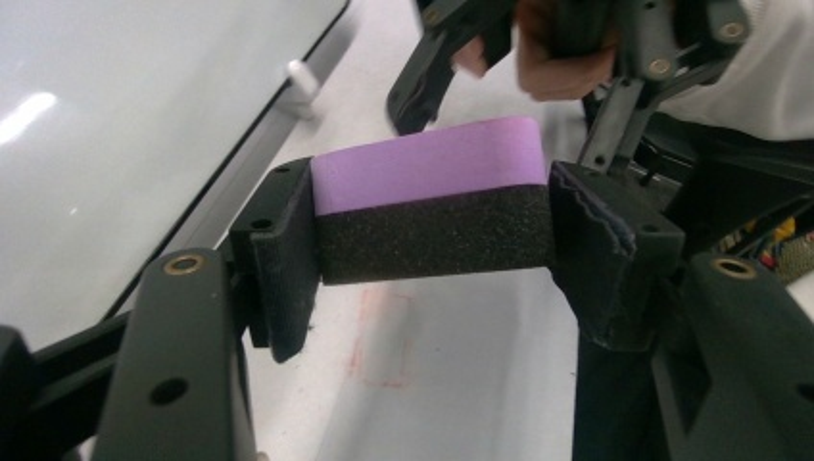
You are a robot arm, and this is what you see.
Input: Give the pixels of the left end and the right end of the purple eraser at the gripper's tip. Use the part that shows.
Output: (310,188) and (543,148)
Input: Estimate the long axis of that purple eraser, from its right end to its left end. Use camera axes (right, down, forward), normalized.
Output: [-0.98, 0.15, 0.15]
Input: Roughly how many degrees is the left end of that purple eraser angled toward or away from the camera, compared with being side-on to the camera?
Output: Away from the camera by 6°.
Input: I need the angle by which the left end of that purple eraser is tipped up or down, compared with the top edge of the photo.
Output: Down by 10°.
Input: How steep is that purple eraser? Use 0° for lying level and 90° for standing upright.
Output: 26°.
